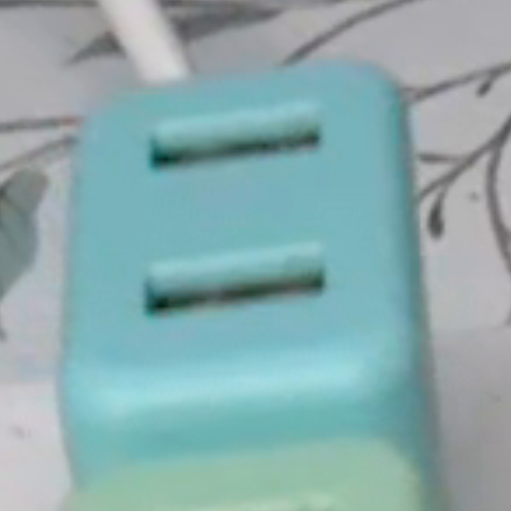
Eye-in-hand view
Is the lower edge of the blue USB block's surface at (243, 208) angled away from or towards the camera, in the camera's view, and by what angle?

towards by 62°

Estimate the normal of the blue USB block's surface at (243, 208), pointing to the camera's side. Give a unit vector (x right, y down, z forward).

x=-0.12, y=-0.87, z=-0.48

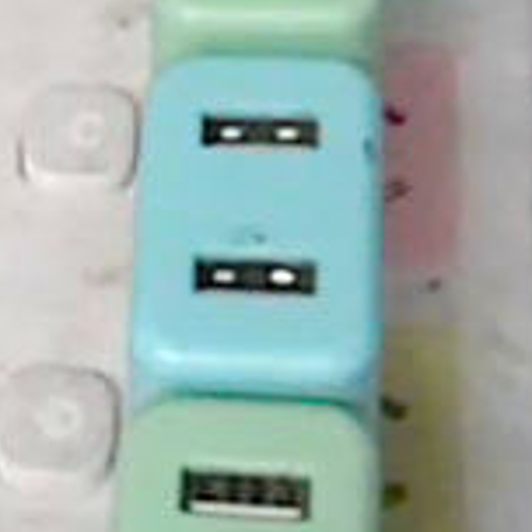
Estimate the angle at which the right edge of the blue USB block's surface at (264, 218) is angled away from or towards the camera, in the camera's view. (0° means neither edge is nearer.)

0°

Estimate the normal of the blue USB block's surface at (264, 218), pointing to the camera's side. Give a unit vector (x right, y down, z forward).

x=0.01, y=-0.60, z=-0.80

